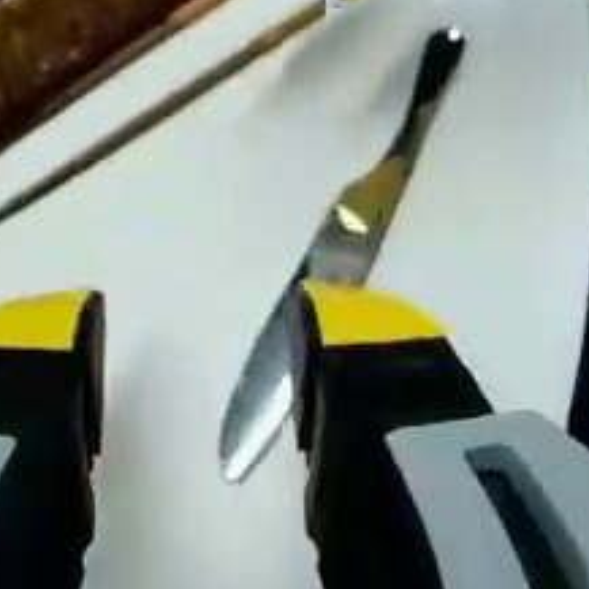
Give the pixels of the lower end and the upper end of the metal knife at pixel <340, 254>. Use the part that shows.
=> <195, 461> and <457, 29>
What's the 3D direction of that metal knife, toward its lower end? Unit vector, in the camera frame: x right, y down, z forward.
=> x=-0.46, y=0.71, z=-0.54
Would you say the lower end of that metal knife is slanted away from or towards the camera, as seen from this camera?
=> towards
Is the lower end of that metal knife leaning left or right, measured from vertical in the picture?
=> left
